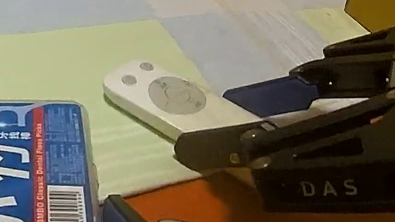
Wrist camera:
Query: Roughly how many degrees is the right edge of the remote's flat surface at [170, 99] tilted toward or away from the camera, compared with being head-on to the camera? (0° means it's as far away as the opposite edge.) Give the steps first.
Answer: Normal (right, down, forward): x=0.10, y=-0.72, z=-0.69
Result: 5 degrees away
